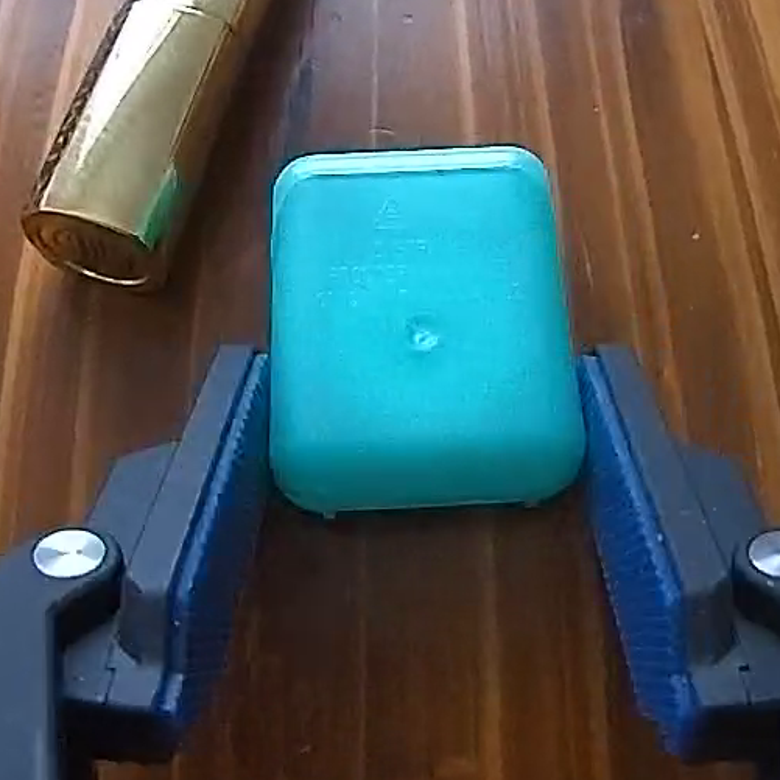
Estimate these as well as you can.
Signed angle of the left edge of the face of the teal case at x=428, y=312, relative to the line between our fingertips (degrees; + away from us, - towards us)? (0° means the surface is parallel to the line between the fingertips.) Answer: 2
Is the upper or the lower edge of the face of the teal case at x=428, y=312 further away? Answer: the upper edge
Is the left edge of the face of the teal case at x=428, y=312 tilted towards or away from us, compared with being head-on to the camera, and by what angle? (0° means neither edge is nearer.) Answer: away from us by 1 deg
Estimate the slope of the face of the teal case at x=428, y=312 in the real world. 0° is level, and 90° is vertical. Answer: 2 deg
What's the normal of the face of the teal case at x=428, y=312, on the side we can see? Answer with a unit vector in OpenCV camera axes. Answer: x=-0.05, y=-0.34, z=-0.94
